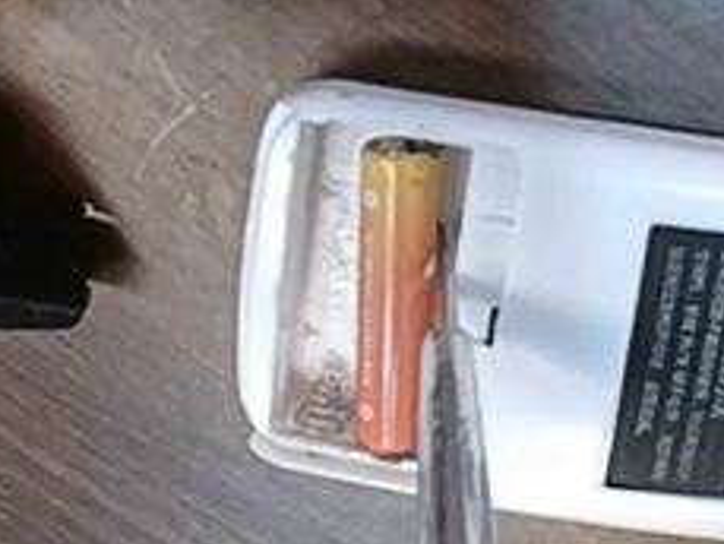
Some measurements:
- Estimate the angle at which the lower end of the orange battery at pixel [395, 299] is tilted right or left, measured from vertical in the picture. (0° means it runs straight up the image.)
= 4° left
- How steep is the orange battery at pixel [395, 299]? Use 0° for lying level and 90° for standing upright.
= 1°
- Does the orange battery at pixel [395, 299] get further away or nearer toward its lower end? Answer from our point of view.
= further away
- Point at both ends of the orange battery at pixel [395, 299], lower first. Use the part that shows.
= [384, 456] and [408, 141]
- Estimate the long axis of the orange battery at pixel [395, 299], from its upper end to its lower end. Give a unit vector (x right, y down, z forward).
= [-0.06, 0.93, 0.36]
